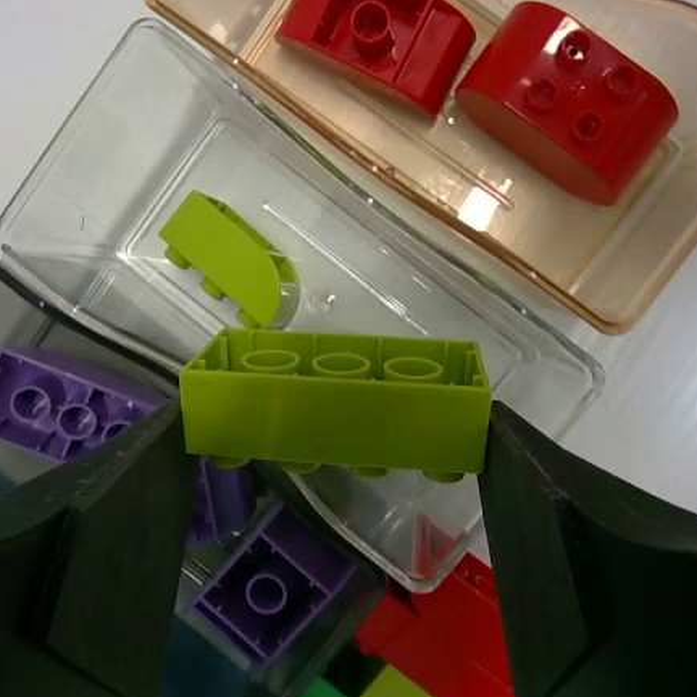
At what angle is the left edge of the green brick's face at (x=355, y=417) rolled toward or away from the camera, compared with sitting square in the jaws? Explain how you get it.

Normal (right, down, forward): [-0.10, 0.28, -0.95]
Line between the fingertips: [1.00, -0.01, -0.03]
Result: Away by 4 deg.

